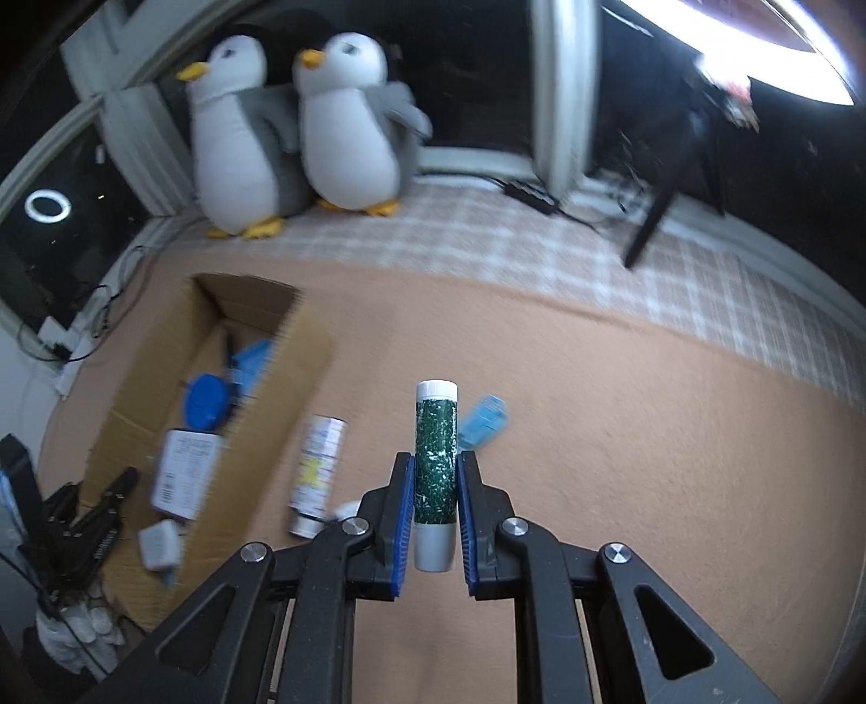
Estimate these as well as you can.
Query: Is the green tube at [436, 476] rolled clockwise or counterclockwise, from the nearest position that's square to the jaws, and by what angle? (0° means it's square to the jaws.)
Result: 3° clockwise
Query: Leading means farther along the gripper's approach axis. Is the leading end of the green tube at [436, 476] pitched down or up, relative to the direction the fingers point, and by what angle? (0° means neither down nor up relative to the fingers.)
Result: 60° up
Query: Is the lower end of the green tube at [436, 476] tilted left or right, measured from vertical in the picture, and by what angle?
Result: 2° left
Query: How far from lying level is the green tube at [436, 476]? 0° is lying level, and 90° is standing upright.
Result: 11°
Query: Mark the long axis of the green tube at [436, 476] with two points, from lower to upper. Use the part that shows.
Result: [432, 572] and [440, 379]
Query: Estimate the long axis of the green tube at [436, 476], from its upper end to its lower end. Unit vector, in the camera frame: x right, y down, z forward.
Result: [-0.04, 0.94, -0.34]
